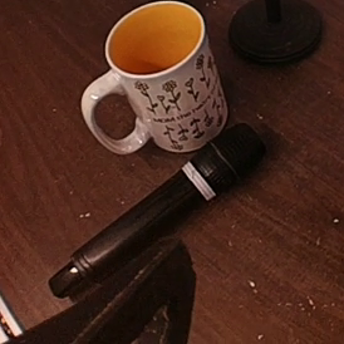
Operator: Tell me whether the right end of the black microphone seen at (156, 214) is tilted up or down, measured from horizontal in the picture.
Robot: Up
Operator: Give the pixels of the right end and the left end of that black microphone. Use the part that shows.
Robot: (258, 136) and (52, 292)
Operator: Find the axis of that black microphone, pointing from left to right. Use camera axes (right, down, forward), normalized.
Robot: (0.80, -0.60, -0.05)
